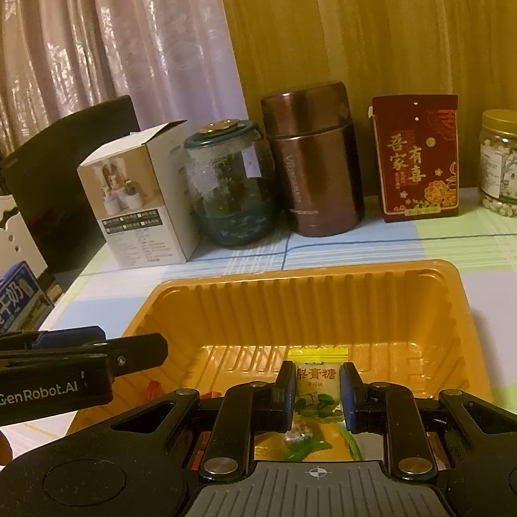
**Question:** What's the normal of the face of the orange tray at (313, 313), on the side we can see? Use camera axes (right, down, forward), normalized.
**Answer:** (-0.33, 0.35, -0.88)

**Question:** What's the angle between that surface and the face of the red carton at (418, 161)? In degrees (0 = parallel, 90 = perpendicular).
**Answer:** 15 degrees

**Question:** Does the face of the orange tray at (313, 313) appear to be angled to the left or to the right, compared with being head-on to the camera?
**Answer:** to the left

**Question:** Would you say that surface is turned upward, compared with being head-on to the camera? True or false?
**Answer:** false

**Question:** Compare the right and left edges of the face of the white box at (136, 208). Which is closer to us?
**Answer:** the right edge

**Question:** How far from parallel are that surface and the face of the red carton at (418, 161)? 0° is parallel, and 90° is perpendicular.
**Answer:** 2 degrees

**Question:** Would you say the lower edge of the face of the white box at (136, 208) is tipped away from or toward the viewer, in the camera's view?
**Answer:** away from the viewer

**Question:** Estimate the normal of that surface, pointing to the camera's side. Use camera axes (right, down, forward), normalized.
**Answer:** (-0.21, 0.56, -0.80)

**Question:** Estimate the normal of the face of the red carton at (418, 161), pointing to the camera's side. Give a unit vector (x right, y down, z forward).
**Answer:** (-0.17, 0.56, -0.81)

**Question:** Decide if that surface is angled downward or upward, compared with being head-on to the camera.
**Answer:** downward

